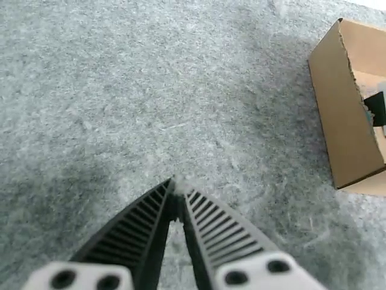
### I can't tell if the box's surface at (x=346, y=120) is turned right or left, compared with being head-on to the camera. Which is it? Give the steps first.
Normal (right, down, forward): [-0.98, -0.14, -0.15]
Result: left

